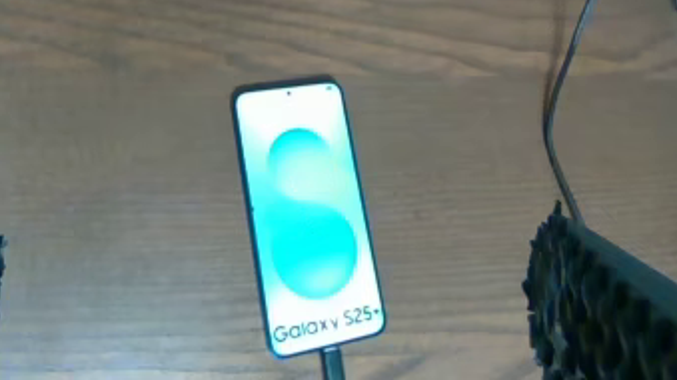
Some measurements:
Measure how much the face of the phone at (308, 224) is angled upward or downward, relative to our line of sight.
0°

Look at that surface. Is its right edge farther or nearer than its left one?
Farther

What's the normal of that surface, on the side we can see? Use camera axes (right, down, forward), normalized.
x=0.37, y=-0.06, z=-0.93

